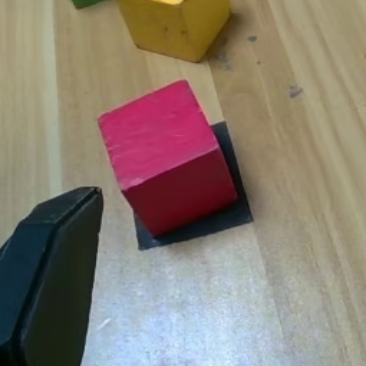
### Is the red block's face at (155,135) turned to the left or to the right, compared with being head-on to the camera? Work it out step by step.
Normal (right, down, forward): [-0.24, -0.48, -0.84]
Result: left

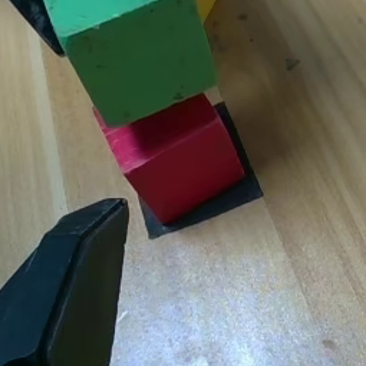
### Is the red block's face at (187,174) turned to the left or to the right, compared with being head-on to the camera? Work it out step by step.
Normal (right, down, forward): [0.36, 0.65, -0.67]
Result: right

